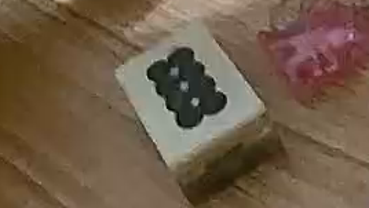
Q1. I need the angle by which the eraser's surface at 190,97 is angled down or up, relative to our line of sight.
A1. 39 deg up.

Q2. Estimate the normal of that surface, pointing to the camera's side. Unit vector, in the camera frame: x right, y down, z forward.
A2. x=-0.32, y=-0.59, z=-0.74

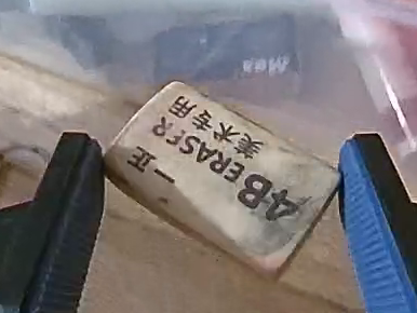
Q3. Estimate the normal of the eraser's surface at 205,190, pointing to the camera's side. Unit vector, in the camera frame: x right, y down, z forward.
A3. x=-0.06, y=-0.41, z=-0.91

